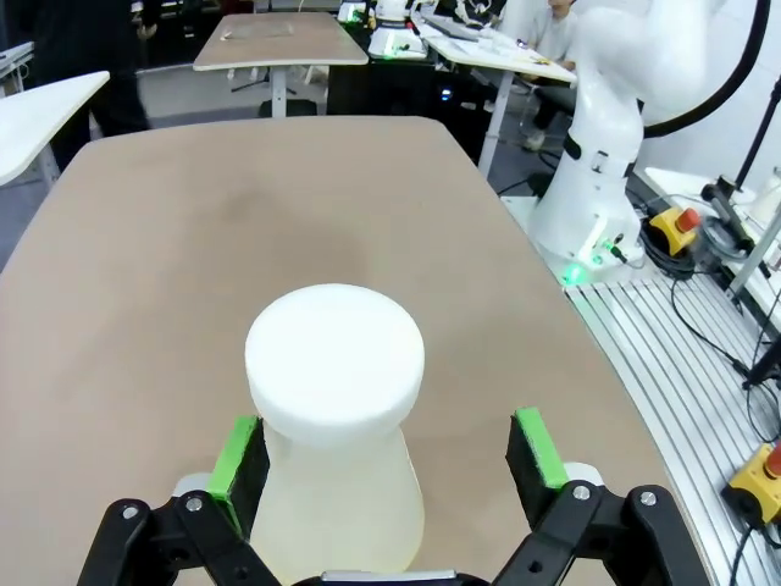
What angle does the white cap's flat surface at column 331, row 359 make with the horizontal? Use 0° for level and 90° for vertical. 2 deg
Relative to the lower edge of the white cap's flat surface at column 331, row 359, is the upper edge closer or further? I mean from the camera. further
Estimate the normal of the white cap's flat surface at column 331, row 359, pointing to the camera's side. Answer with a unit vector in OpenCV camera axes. x=0.08, y=-0.74, z=-0.67
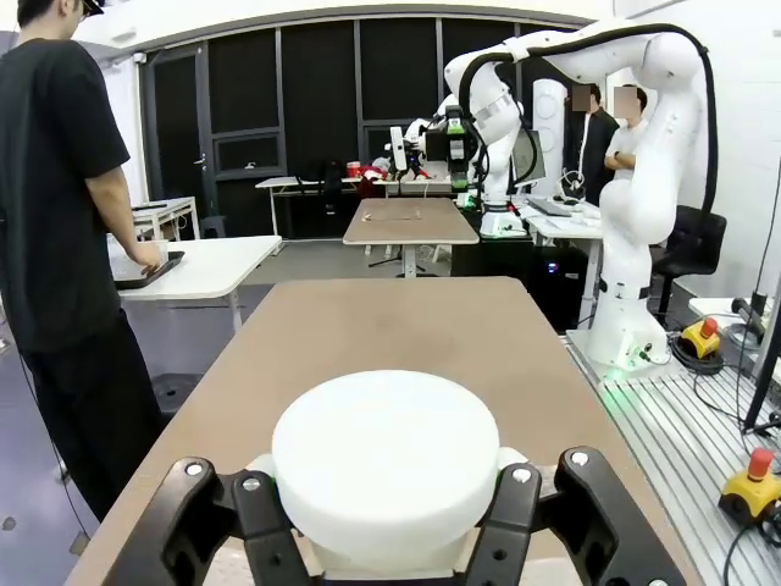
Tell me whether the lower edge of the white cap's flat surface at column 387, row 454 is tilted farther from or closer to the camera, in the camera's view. closer to the camera
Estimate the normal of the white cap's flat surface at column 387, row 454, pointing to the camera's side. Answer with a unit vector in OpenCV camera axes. x=-0.03, y=-0.89, z=-0.46
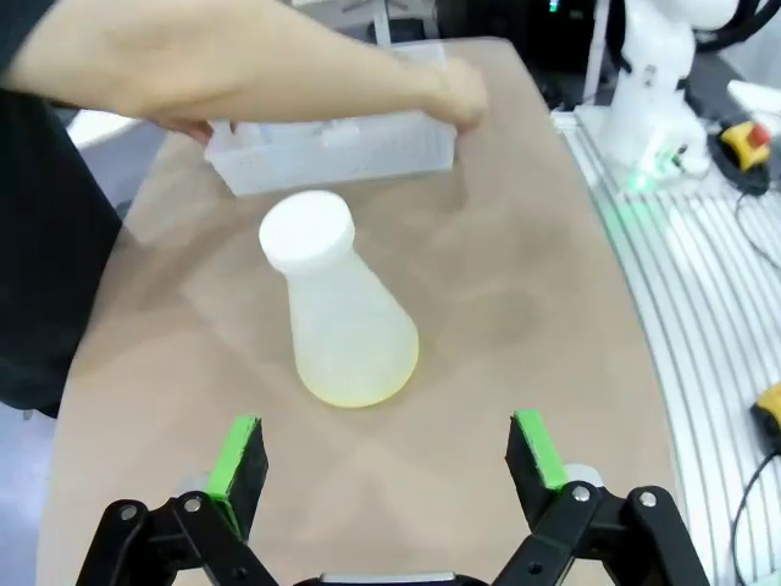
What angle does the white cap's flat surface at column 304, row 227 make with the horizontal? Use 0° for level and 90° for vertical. 2 deg
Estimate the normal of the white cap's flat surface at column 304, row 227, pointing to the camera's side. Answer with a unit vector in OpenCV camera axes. x=-0.12, y=-0.54, z=-0.83
